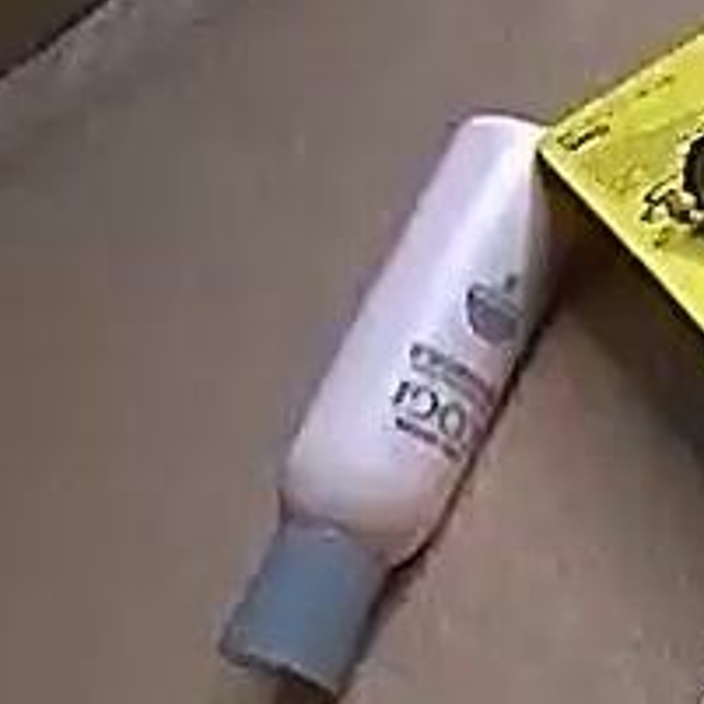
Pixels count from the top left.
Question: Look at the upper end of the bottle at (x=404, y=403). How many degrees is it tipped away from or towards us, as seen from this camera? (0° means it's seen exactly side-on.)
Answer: 11 deg away from us.

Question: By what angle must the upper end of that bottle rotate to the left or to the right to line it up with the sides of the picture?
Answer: Turn it 25 deg to the left.

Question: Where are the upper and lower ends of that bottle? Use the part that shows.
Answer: (x=540, y=132) and (x=279, y=680)

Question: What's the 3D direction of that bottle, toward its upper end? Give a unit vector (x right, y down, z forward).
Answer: [0.40, -0.90, 0.20]

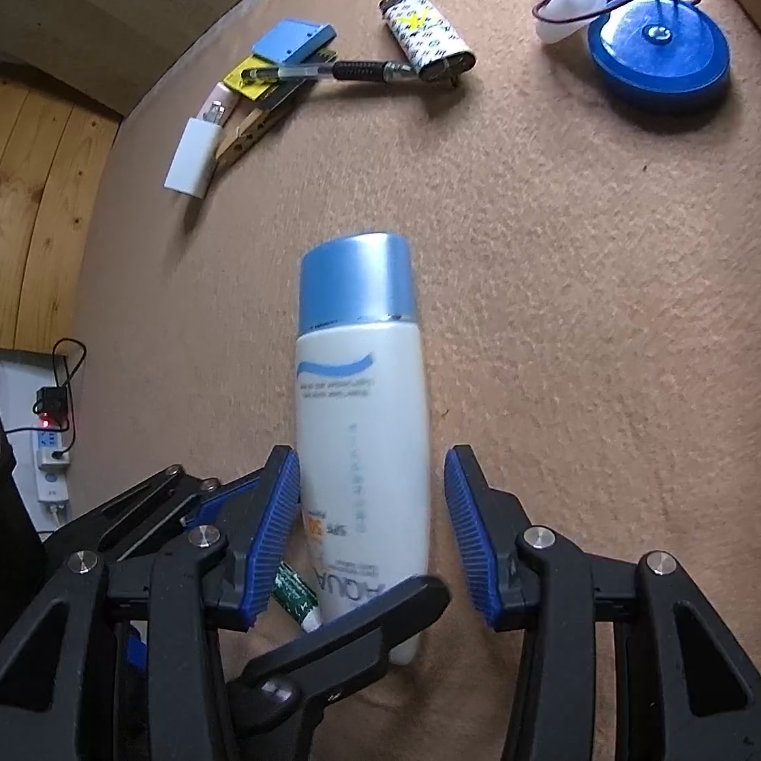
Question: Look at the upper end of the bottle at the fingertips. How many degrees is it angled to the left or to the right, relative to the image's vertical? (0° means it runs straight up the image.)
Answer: 3 deg to the left.

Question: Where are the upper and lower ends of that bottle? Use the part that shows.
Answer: (x=354, y=233) and (x=372, y=621)

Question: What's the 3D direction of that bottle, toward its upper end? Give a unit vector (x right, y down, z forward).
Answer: [-0.05, -1.00, 0.02]

